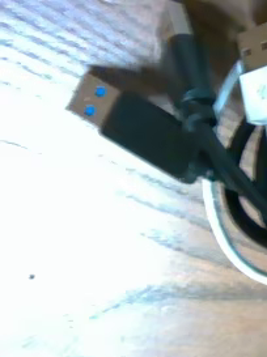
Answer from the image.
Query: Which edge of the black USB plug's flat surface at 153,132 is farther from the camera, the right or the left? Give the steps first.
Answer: Normal (right, down, forward): [-0.50, -0.07, -0.86]
Result: left
